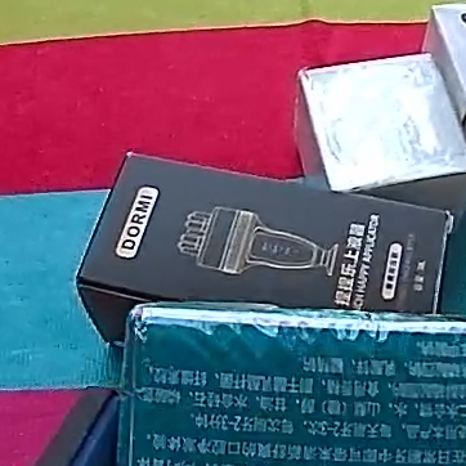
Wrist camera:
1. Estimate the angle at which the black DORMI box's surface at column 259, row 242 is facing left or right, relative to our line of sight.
left by 3 deg
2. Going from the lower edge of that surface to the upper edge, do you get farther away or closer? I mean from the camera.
farther away
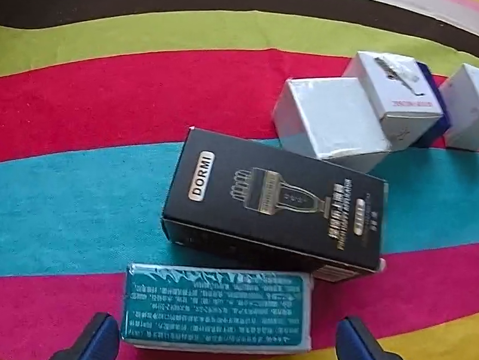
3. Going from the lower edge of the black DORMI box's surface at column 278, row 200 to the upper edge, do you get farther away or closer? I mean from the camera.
farther away
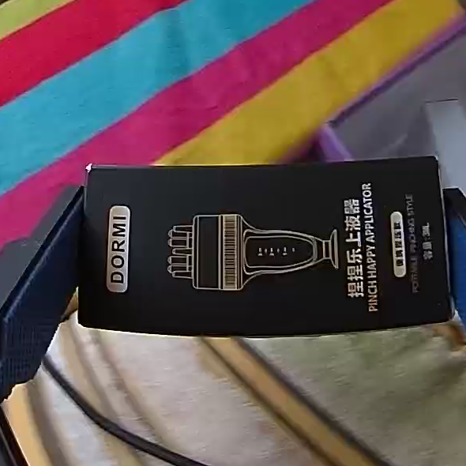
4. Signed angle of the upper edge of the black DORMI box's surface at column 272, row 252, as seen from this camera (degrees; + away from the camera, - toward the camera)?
5
